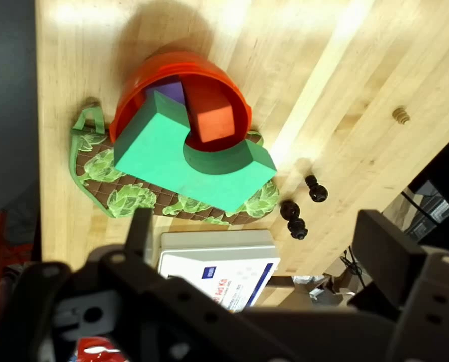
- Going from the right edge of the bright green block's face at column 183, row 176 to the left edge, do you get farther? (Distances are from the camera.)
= no
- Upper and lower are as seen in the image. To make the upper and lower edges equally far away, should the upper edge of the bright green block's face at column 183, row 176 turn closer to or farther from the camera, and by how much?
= turn it farther from the camera by 48°
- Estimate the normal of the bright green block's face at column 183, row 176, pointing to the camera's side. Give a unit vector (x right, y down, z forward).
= [0.22, 0.74, -0.64]
